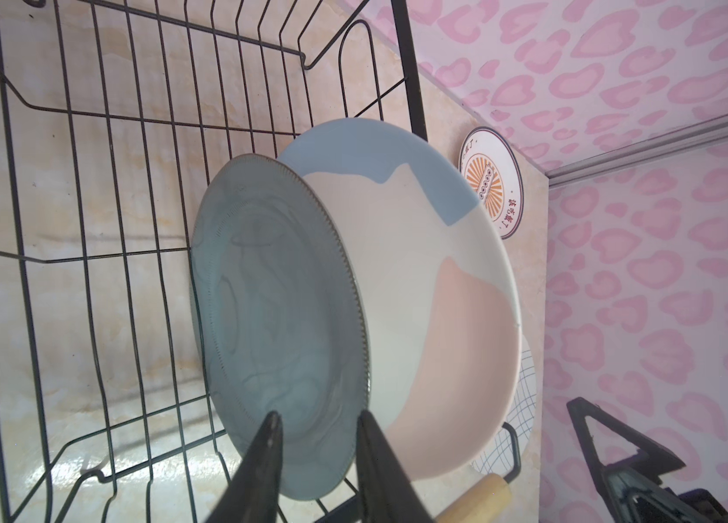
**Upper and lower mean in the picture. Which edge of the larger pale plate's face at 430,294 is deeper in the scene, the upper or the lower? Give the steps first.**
Normal (right, down, forward): (-0.61, 0.14, -0.78)
Result: the lower edge

